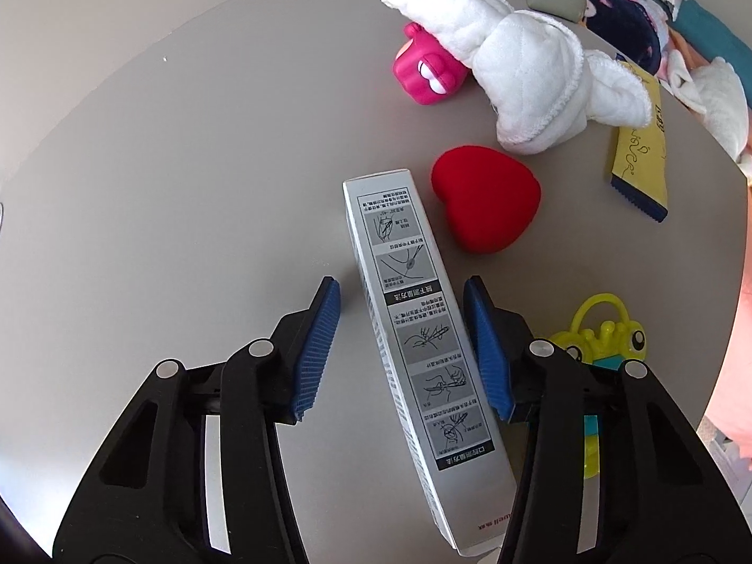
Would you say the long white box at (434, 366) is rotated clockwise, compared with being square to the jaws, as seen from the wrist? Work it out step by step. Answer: Ends: upper (372, 172); lower (498, 550)
Axis, lower to upper (right, down, forward): (-0.26, -0.92, 0.29)
Fingers: (0.07, -0.46, 0.89)
Result: No.
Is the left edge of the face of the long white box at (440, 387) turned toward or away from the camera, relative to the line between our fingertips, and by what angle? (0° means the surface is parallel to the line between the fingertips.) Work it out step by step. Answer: Normal (right, down, forward): (0.06, -0.31, -0.95)
Line between the fingertips: (1.00, 0.01, -0.07)
Result: Toward the camera by 7°.
